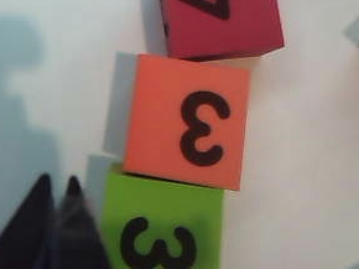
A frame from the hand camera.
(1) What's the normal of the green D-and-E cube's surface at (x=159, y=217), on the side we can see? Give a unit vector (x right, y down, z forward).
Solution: [0.07, 0.05, -1.00]
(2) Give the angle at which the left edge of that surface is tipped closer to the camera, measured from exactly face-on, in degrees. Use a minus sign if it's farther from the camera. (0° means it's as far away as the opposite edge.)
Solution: 2
